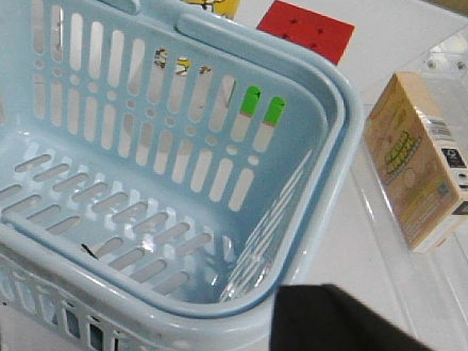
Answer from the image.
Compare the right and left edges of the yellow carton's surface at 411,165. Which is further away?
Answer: Left.
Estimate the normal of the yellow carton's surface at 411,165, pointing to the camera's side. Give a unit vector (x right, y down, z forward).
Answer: [-0.96, -0.04, -0.29]
